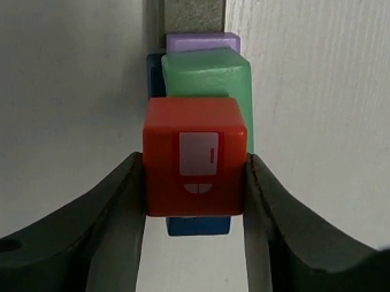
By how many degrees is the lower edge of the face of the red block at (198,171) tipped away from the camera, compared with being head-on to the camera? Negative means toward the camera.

26

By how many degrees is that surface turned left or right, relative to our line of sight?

3° right

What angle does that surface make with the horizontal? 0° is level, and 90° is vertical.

7°

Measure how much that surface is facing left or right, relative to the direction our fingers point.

5° right

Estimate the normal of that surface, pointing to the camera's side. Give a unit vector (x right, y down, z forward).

x=0.04, y=0.39, z=-0.92

